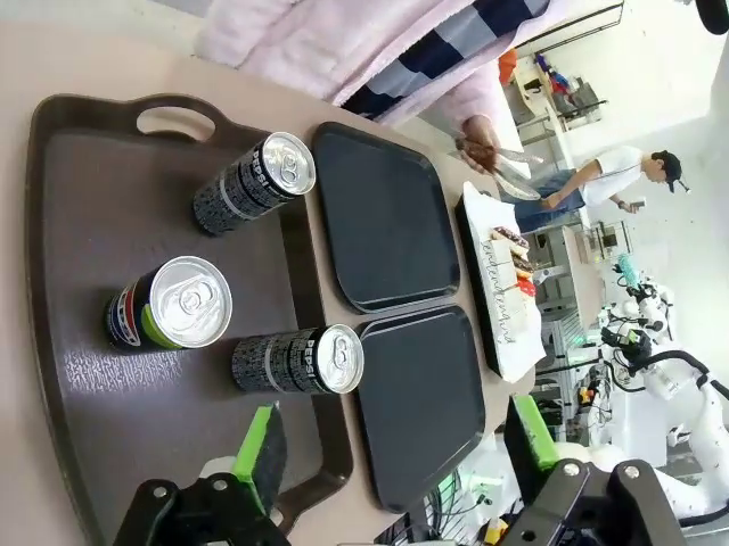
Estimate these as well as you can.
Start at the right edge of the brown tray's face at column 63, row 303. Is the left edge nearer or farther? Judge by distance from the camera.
Nearer.
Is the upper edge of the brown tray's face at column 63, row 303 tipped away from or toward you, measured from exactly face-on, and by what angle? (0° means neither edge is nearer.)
8 deg away from me.
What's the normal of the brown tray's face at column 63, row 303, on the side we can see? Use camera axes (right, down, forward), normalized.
x=0.76, y=-0.19, z=-0.62
